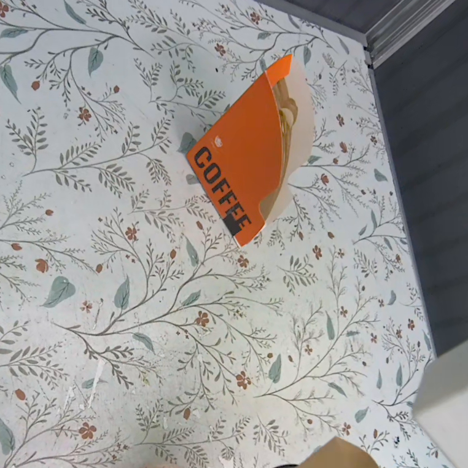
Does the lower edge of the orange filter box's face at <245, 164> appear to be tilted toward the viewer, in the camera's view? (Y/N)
N

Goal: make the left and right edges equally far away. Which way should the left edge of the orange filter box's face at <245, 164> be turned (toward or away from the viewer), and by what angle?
Turn it toward the viewer by 32 degrees

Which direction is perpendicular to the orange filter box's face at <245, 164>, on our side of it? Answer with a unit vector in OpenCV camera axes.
x=-0.52, y=0.40, z=-0.75

